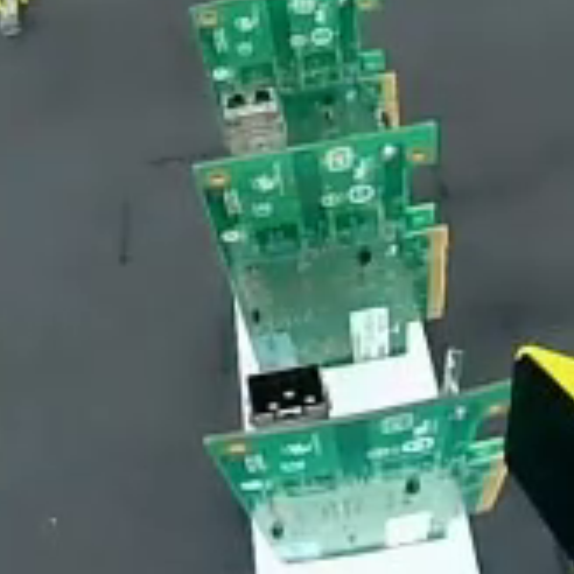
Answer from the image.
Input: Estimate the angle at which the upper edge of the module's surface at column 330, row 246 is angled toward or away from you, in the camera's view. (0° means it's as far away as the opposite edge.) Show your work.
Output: Normal (right, down, forward): (0.08, 0.81, -0.58)
Result: 51 deg toward me
